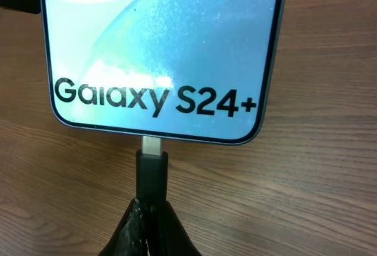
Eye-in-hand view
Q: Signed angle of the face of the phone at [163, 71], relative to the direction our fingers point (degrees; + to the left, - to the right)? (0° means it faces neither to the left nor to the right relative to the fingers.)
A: 9
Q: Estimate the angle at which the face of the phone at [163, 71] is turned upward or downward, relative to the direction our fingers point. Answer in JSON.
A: {"direction": "up", "degrees": 10}
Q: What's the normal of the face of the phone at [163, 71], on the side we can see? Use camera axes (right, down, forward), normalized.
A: x=-0.03, y=0.25, z=-0.97
